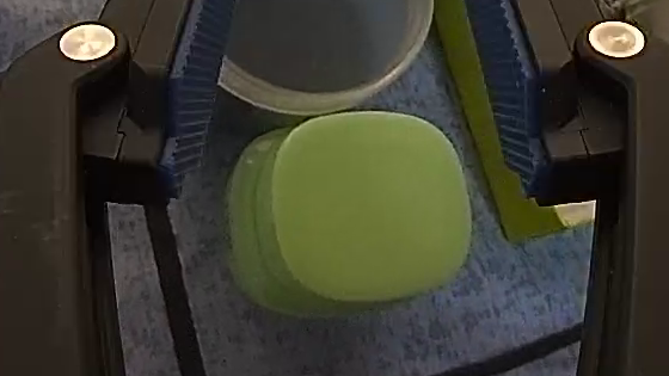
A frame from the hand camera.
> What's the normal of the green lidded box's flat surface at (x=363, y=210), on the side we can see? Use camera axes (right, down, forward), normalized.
x=0.30, y=-0.16, z=-0.94
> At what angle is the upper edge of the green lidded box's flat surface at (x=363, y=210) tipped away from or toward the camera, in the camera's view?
8° away from the camera
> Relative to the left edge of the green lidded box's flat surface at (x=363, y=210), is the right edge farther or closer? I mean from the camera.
farther
